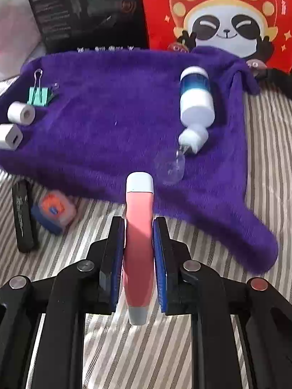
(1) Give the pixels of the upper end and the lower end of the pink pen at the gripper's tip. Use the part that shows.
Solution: (139, 172) and (136, 325)
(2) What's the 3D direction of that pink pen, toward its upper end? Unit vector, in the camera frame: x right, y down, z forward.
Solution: [0.01, -0.94, 0.34]
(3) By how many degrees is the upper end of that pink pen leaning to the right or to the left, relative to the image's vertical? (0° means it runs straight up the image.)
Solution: right by 1 degree
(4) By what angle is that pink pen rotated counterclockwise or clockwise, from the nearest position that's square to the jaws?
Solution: CW by 1 degree
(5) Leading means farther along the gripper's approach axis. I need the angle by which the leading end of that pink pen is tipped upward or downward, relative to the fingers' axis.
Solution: up by 48 degrees
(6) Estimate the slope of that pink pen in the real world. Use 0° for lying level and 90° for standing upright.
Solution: 7 degrees
